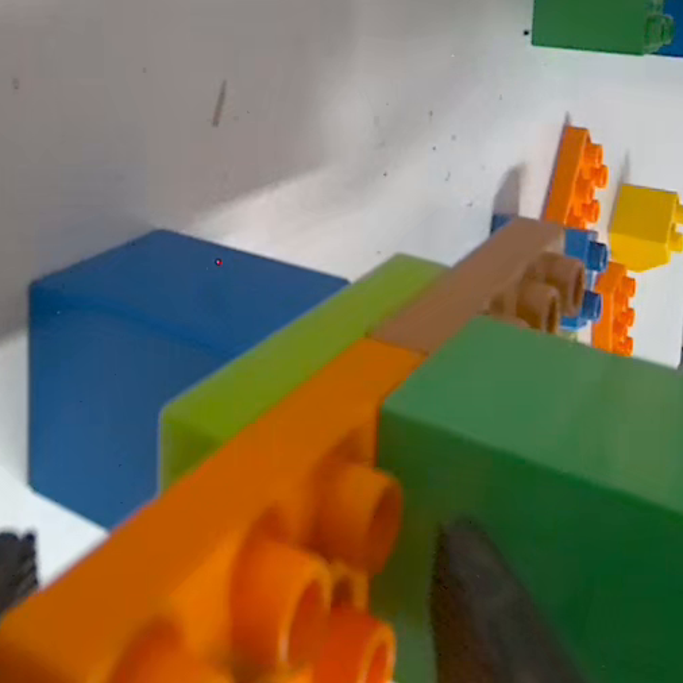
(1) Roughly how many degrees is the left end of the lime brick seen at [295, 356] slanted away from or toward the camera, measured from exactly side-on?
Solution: toward by 48 degrees
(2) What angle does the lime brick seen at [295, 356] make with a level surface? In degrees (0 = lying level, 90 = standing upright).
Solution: 4 degrees
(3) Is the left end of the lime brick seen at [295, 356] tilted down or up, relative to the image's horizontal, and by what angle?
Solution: down by 35 degrees
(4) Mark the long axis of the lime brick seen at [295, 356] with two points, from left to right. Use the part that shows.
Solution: [147, 460] and [436, 256]
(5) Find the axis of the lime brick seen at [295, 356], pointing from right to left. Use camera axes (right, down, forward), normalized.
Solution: [-0.54, 0.36, -0.76]
